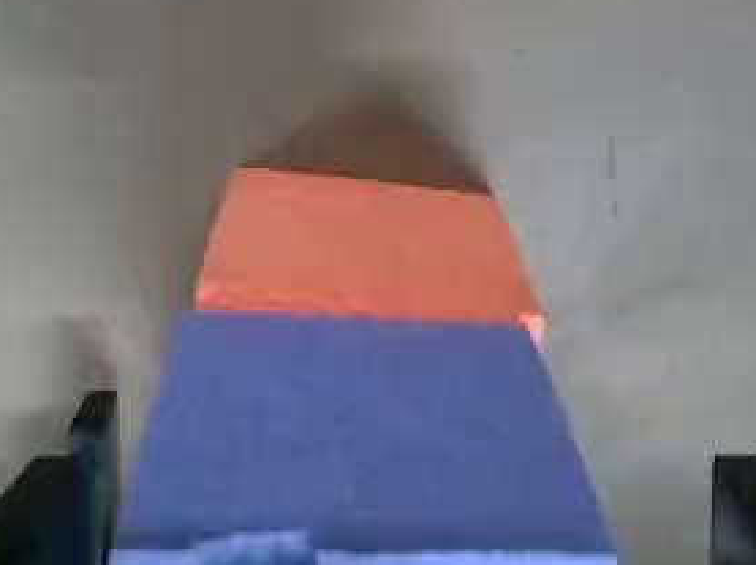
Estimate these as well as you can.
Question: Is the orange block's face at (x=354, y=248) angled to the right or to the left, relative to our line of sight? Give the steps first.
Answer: Normal (right, down, forward): [0.12, -0.91, -0.40]
Result: Right.

